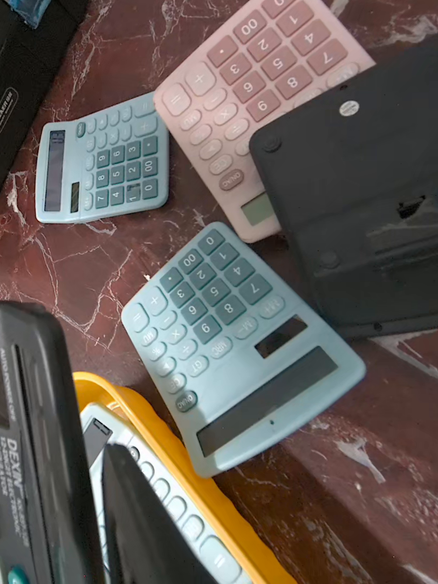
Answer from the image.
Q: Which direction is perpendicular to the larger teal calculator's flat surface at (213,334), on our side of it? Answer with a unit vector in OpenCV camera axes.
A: (-0.40, -0.26, -0.88)
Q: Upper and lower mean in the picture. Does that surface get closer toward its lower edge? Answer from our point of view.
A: yes
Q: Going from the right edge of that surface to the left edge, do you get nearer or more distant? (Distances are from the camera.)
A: more distant
